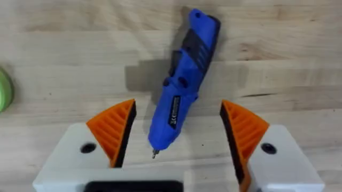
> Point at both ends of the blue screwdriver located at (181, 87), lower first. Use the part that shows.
(153, 158) and (211, 14)
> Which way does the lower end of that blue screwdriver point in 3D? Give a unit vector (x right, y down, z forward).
[-0.36, 0.91, 0.21]
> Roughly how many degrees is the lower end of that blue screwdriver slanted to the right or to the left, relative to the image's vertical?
left by 22°
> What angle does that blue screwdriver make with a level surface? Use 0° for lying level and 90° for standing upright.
7°
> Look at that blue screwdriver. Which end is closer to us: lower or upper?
upper
